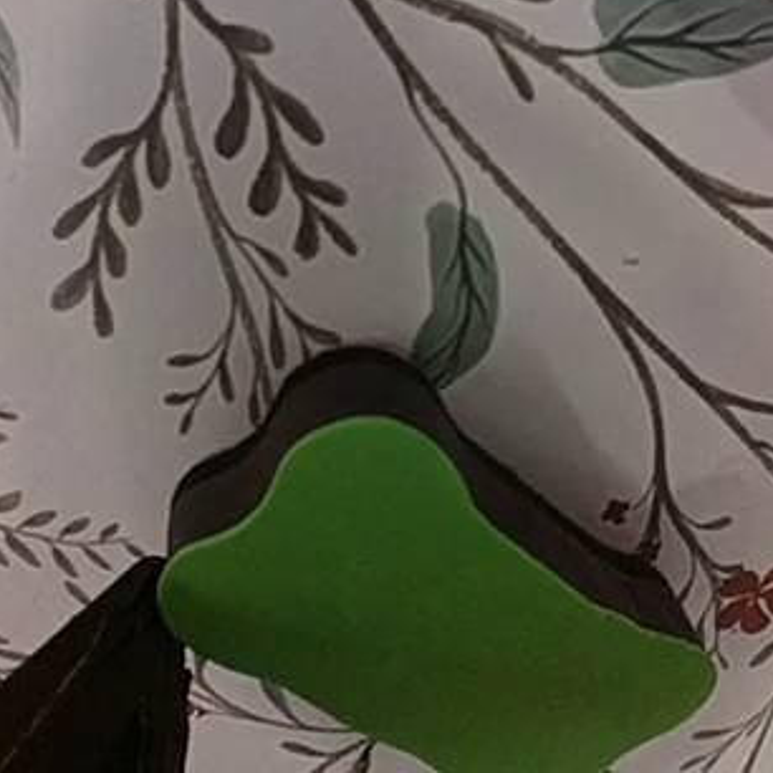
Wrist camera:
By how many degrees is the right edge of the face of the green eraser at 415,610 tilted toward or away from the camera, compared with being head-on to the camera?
5 degrees away from the camera.

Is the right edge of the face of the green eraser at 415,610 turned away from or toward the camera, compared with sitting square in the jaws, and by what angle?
7 degrees away from the camera.

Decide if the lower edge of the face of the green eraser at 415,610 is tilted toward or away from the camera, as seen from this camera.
Away from the camera.

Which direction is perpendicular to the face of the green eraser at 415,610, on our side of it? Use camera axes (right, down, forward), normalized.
x=0.03, y=0.51, z=-0.86

